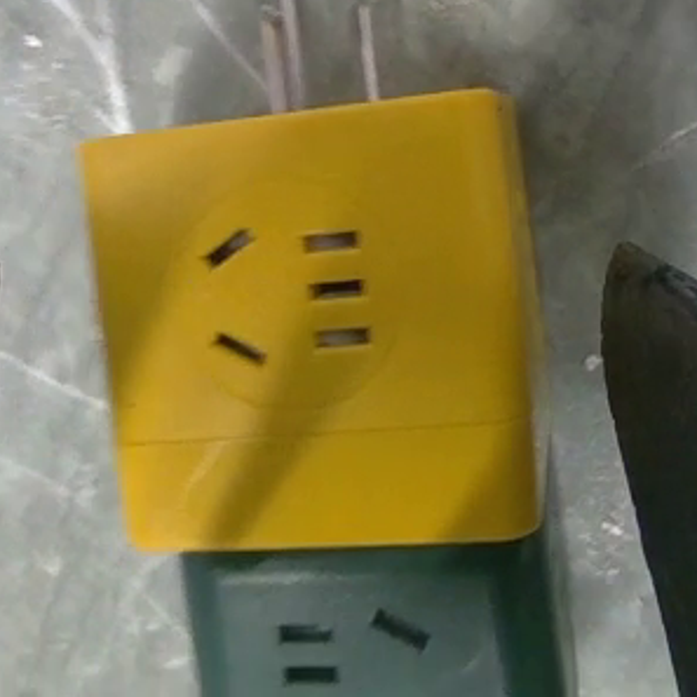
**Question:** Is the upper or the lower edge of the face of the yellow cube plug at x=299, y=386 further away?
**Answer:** Lower.

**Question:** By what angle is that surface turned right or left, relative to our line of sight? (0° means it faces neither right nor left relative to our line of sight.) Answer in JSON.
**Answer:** {"direction": "left", "degrees": 13}

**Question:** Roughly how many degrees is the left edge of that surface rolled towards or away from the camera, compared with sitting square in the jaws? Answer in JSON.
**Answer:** {"direction": "away", "degrees": 10}

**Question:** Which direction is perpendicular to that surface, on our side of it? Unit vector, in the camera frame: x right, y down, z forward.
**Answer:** x=-0.17, y=0.24, z=-0.96

